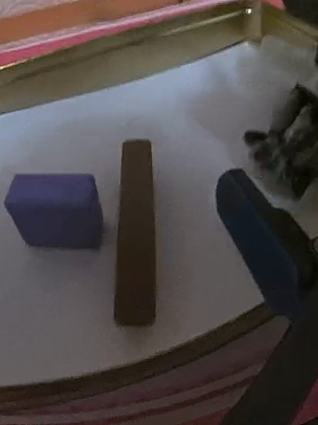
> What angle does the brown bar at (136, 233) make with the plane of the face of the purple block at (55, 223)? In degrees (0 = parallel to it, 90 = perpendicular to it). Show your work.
Ends: upper (134, 140); lower (134, 326)
Axis, lower to upper (right, down, forward): x=-0.07, y=-0.84, z=0.54
Other normal: x=0.04, y=0.81, z=-0.59
Result: 87°
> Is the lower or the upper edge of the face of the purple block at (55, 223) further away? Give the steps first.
Normal (right, down, forward): x=0.04, y=0.81, z=-0.59
Result: the lower edge
